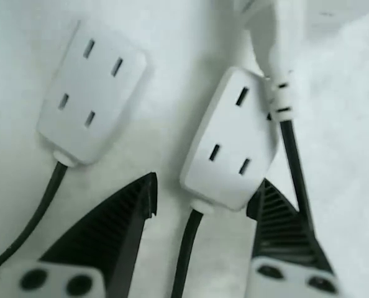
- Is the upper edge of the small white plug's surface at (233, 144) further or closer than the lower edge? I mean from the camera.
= Closer.
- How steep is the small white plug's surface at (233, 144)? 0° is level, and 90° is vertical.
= 2 degrees.
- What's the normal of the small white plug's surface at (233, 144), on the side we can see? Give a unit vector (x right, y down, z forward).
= [-0.05, 0.15, -0.99]
